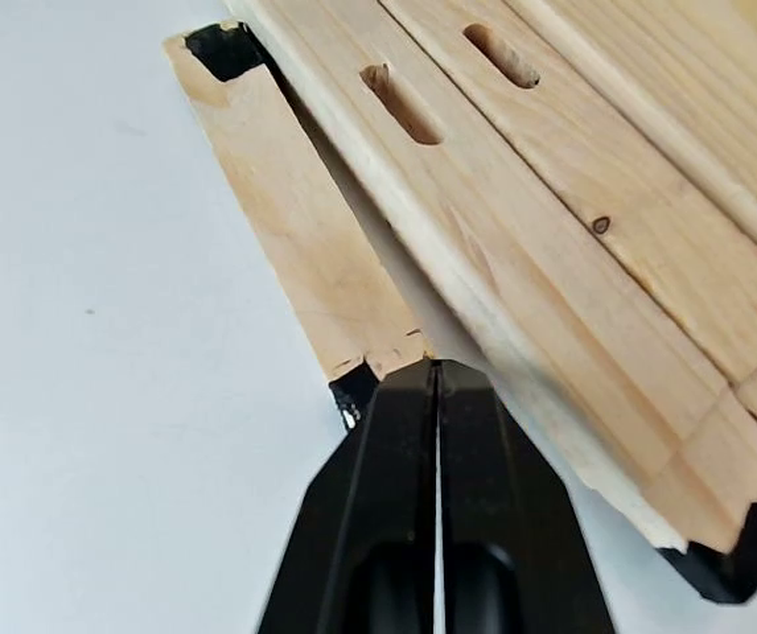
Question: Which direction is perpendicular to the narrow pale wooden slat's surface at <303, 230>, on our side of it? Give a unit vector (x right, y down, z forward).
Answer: [-0.15, -0.38, -0.91]

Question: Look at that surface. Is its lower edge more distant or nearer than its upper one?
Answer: Nearer.

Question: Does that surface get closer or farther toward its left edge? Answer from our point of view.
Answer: Farther.

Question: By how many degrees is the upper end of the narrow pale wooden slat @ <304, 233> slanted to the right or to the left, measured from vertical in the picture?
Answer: 29° left.

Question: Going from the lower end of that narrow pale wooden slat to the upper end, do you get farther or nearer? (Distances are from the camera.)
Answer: Farther.

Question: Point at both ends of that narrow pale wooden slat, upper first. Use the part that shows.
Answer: <192, 28> and <385, 380>

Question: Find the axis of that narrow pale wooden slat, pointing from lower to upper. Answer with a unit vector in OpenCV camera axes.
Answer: [-0.45, -0.79, 0.41]

